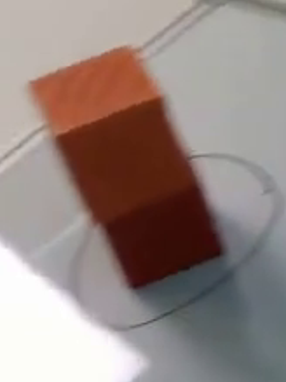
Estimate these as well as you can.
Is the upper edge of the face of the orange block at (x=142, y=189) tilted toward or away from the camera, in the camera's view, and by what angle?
36° toward.
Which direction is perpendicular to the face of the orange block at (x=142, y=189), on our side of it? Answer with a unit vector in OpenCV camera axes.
x=0.26, y=0.57, z=-0.78
